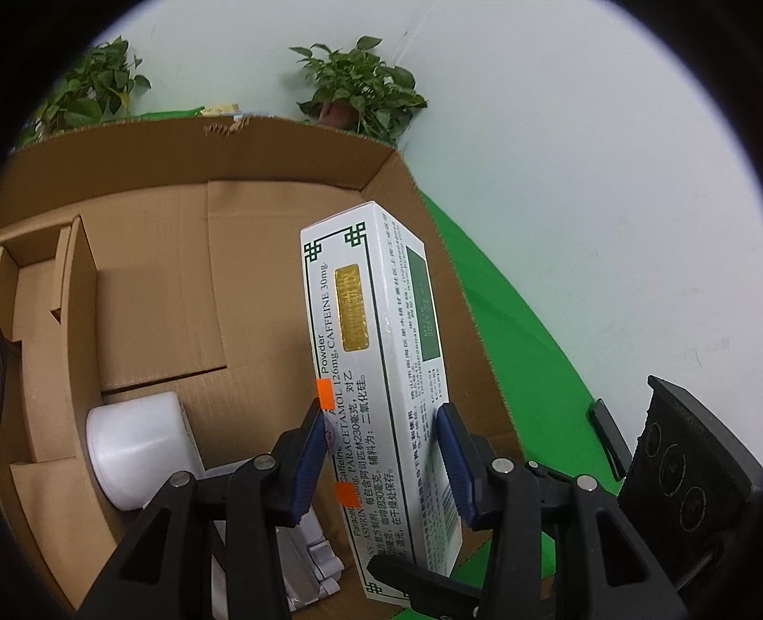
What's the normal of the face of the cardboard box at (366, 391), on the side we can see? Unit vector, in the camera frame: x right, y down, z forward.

[-0.38, -0.08, -0.92]

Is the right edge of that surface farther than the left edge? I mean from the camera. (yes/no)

no

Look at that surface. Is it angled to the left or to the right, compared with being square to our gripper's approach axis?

left

